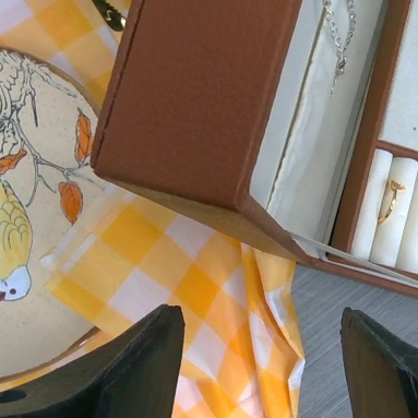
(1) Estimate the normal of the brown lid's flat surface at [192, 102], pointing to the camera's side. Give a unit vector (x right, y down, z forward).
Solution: [-0.30, -0.15, -0.94]
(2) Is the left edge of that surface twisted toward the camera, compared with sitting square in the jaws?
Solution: No
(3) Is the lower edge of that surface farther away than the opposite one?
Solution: No
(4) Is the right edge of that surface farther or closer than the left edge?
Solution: Closer
